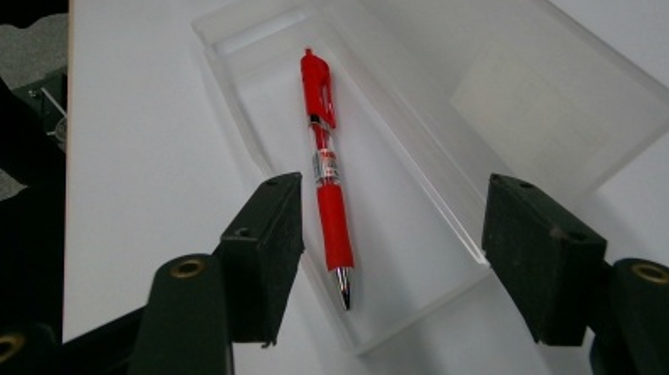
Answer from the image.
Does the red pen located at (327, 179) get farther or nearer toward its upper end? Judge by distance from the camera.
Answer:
Farther.
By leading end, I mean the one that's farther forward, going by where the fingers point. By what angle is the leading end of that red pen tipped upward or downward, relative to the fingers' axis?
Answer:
Up by 43°.
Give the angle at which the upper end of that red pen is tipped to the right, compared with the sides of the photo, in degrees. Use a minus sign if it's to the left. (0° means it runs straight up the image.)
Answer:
-7
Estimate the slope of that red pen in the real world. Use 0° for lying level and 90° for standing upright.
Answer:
1°.
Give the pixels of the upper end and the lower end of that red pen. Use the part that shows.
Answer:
(311, 49) and (344, 310)
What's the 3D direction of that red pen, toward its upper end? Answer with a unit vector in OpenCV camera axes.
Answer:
(-0.12, -0.88, 0.46)
